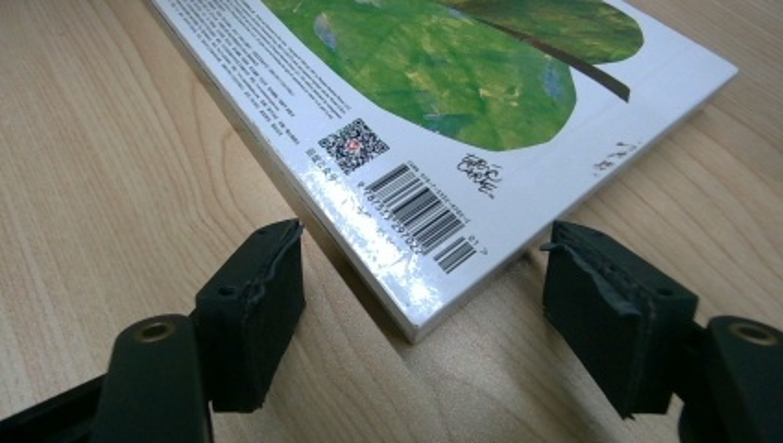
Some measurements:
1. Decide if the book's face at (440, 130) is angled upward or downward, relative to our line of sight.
up
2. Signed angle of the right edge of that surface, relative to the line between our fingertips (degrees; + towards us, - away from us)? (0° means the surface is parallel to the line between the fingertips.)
1
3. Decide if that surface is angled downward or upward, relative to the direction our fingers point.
up
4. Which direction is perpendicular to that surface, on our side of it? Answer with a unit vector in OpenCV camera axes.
[-0.01, -0.46, -0.89]
